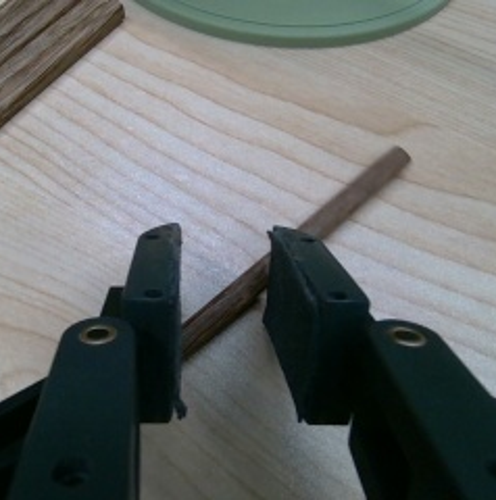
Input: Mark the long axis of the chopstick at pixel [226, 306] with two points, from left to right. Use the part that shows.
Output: [176, 351] and [275, 261]
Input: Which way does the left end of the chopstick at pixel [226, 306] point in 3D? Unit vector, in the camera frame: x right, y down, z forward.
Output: [-0.68, 0.59, -0.44]
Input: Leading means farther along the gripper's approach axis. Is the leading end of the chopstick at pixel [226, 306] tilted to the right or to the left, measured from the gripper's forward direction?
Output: to the right
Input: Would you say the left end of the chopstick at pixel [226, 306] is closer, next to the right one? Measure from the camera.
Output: yes
